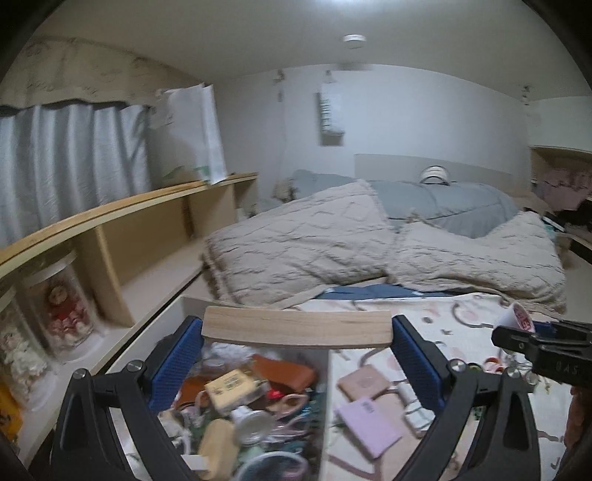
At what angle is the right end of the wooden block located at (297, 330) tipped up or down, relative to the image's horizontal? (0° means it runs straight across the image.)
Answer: 2 degrees down
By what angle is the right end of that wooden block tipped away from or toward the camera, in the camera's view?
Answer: 3 degrees toward
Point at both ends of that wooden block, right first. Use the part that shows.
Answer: (392, 329) and (202, 322)
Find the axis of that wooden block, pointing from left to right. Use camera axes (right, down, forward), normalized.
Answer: (1.00, 0.02, -0.06)
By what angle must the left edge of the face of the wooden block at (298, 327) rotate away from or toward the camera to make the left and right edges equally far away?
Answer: turn it 2 degrees toward the camera
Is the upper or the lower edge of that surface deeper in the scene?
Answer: upper
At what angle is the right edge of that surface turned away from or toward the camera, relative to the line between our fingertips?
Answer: 4 degrees toward
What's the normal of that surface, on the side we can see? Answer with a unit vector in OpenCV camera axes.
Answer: (-0.04, -0.55, -0.84)
